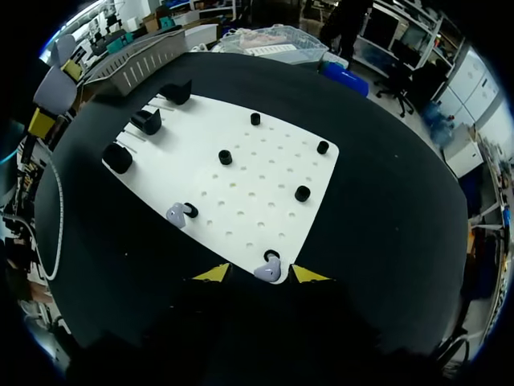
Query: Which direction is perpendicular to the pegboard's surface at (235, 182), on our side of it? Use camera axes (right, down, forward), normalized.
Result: [-0.01, -0.36, -0.93]
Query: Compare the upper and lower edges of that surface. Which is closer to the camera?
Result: lower
